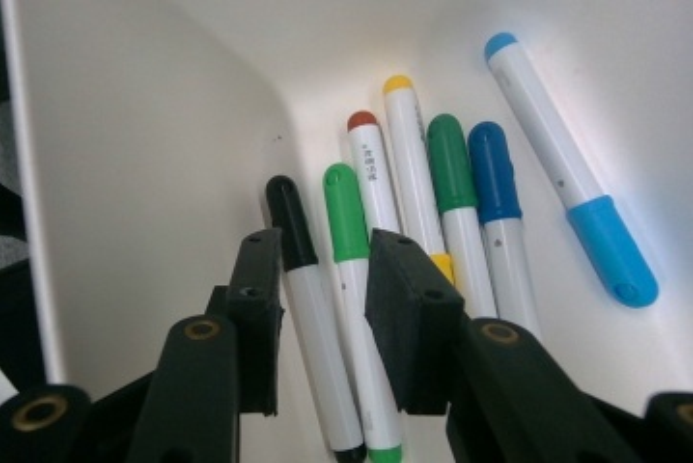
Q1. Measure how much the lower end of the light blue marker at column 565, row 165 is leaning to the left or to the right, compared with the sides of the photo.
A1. 29 degrees to the right

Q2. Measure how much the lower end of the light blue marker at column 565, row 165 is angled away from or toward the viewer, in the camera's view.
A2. 10 degrees toward the viewer

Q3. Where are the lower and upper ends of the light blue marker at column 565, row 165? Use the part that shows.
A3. column 643, row 307 and column 493, row 36

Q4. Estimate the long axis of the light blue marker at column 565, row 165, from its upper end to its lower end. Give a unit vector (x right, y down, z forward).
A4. [0.35, 0.92, -0.21]

